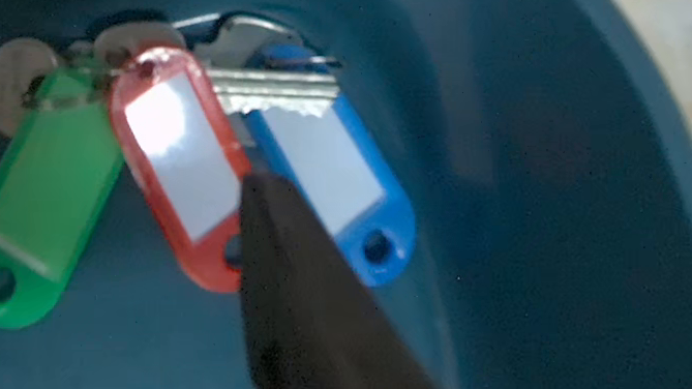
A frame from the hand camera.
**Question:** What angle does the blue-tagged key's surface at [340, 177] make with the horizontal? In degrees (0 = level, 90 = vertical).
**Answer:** 6°

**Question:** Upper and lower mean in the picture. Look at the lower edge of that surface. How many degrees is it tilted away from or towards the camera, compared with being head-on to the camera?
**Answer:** Away by 5°

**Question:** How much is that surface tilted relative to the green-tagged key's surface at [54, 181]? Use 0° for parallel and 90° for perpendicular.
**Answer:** 6°

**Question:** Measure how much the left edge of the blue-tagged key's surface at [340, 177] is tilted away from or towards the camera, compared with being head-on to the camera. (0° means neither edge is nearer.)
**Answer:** Towards by 20°

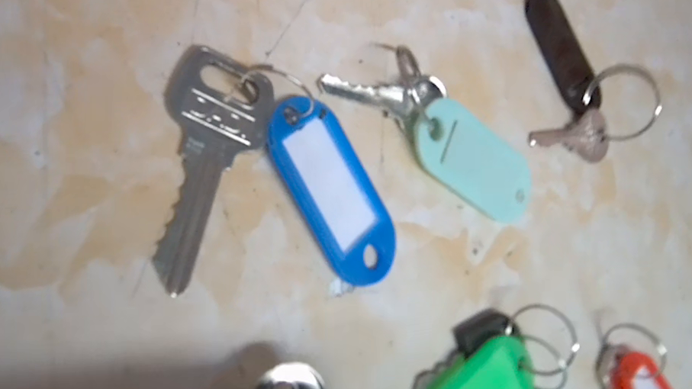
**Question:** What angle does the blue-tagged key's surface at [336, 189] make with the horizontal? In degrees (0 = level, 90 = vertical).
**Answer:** 3°

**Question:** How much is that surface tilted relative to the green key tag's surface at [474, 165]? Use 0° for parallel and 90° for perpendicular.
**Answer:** 4°

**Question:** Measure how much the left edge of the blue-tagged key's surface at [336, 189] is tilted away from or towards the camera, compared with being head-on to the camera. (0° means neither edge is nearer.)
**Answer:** Towards by 32°

